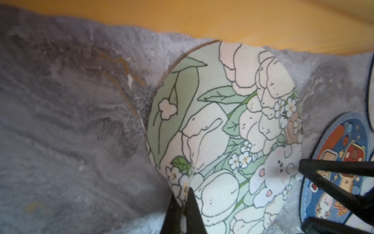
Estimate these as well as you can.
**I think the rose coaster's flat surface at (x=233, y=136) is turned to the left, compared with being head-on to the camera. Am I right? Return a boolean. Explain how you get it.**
Normal (right, down, forward): (0.38, 0.14, -0.91)
Result: false

